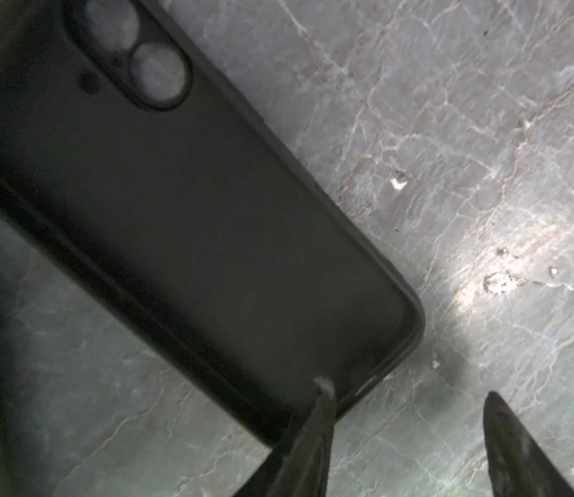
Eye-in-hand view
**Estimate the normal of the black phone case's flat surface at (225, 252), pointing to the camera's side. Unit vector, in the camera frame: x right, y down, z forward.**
[-0.31, 0.15, -0.94]

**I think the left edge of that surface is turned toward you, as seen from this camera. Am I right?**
No

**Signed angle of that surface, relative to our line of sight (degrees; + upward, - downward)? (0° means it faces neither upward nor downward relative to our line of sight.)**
-10

